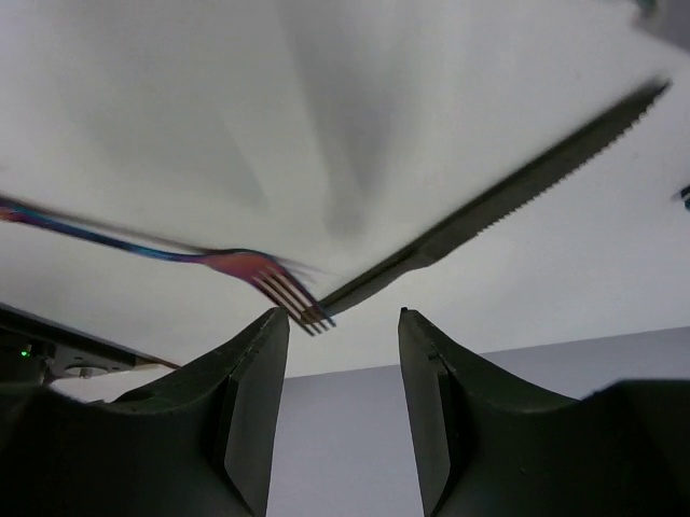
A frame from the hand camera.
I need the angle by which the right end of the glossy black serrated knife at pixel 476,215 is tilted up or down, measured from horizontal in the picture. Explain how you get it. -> Ends: right 672,87; left 325,313
Result: 33° up
